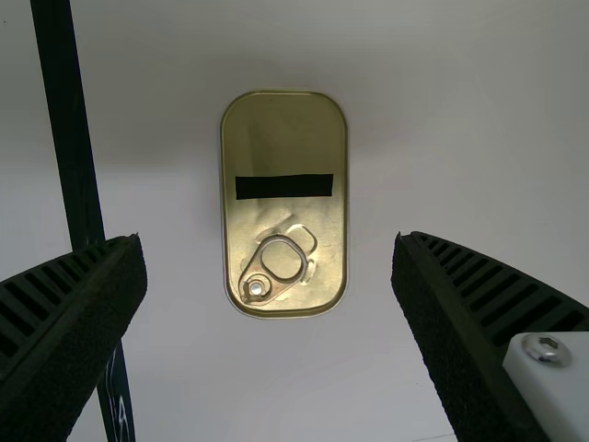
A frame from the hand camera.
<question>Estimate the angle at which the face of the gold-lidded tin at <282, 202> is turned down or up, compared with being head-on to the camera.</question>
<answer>5 degrees down</answer>
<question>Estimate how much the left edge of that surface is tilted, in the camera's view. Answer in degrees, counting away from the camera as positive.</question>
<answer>-3</answer>
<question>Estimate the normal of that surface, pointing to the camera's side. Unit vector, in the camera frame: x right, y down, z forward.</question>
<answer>x=0.09, y=0.14, z=-0.99</answer>
